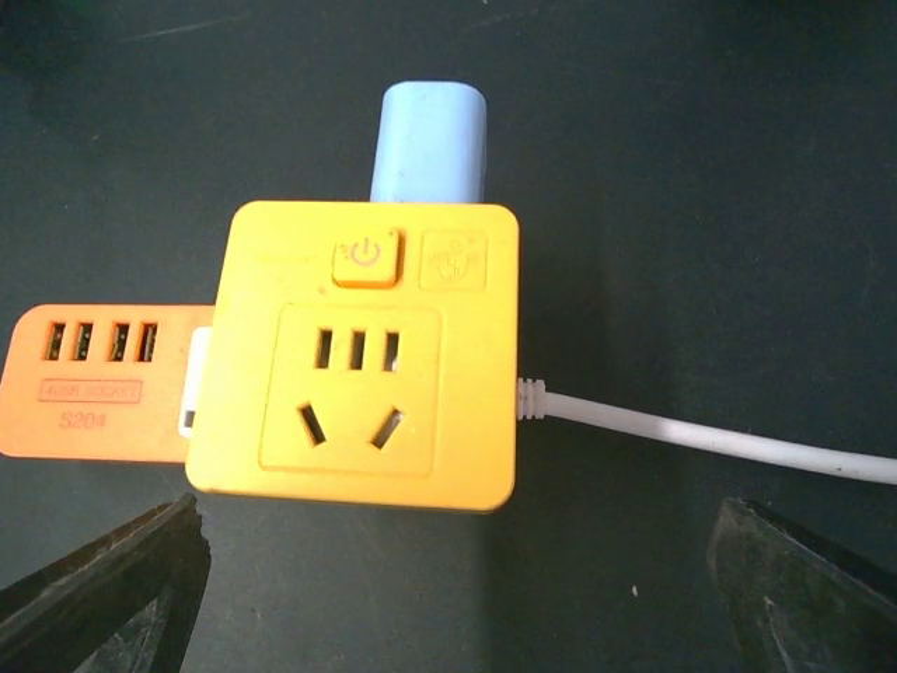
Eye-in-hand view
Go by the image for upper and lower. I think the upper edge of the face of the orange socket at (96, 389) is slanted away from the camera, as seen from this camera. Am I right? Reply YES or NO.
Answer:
YES
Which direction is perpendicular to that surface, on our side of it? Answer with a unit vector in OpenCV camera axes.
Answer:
[-0.06, -0.29, -0.96]
